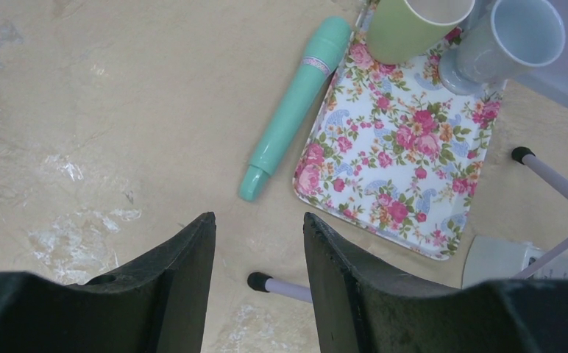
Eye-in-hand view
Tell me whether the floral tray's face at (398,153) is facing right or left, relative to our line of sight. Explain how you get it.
Normal (right, down, forward): (0.19, -0.15, -0.97)
Result: right
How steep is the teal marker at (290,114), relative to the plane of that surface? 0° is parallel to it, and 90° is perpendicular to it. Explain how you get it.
Ends: lower (245,199); upper (340,17)
Axis, upper to lower (right, down, forward): (-0.45, 0.88, -0.15)
Other normal: (0.19, -0.15, -0.97)
Result: 4°
